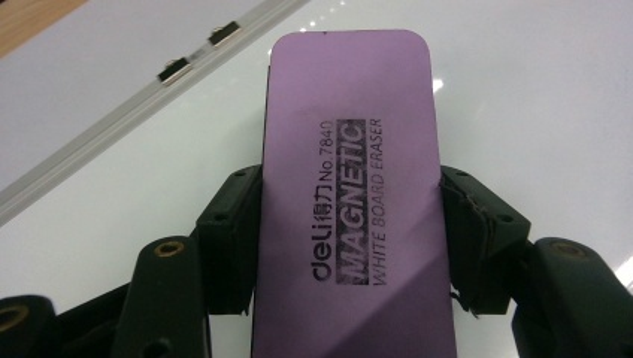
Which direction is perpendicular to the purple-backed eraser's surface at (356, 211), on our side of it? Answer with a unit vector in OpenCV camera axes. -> (-0.05, -0.26, -0.96)
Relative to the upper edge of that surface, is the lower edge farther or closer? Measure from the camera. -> closer
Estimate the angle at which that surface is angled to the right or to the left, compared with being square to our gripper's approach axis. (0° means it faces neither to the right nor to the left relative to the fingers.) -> to the left by 4 degrees
